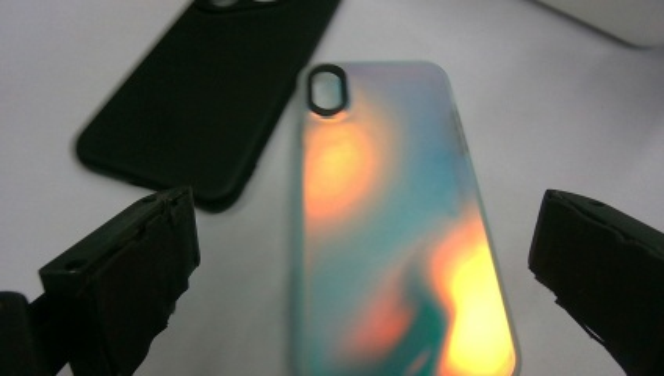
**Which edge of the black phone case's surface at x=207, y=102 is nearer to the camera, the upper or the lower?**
Lower

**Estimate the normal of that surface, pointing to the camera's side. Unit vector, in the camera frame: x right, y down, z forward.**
(0.04, -0.44, -0.90)

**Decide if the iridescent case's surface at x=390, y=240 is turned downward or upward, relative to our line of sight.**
Up

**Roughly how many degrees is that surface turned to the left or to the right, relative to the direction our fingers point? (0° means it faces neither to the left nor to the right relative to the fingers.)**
Right by 2 deg

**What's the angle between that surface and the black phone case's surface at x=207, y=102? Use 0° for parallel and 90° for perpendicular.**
1 deg

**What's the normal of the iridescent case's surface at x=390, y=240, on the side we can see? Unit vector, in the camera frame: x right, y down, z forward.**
(0.02, -0.45, -0.89)

